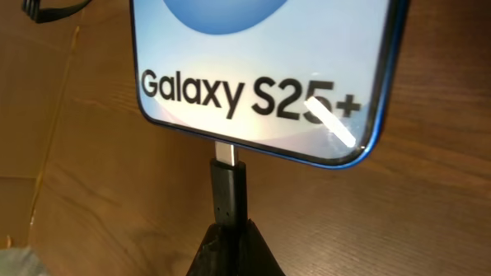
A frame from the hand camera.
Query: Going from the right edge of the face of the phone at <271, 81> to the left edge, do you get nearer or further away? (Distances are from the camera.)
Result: Further away.
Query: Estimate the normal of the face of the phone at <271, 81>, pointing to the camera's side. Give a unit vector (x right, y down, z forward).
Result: x=-0.44, y=0.16, z=-0.89
